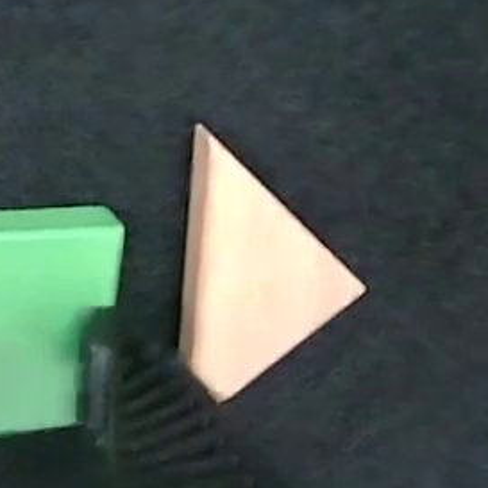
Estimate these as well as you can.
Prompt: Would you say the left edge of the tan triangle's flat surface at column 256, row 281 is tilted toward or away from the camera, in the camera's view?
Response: Toward the camera.

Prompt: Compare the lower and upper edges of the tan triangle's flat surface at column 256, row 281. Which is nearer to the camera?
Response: The upper edge.

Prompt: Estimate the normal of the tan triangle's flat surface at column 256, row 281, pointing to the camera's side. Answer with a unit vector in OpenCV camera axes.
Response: x=0.38, y=0.41, z=-0.83

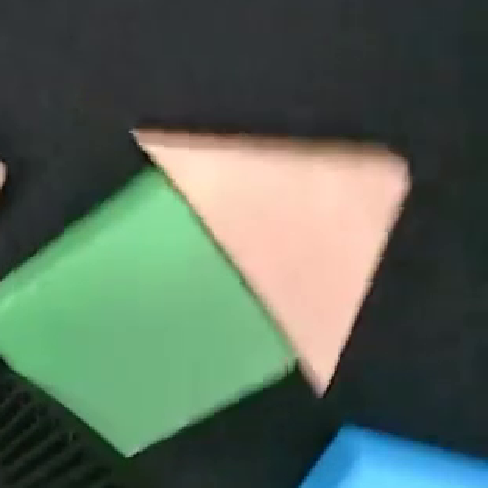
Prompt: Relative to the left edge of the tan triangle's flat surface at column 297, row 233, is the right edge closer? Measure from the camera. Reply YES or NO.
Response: NO

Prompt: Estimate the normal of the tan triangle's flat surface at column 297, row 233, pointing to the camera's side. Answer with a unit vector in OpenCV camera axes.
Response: x=0.27, y=0.39, z=-0.88

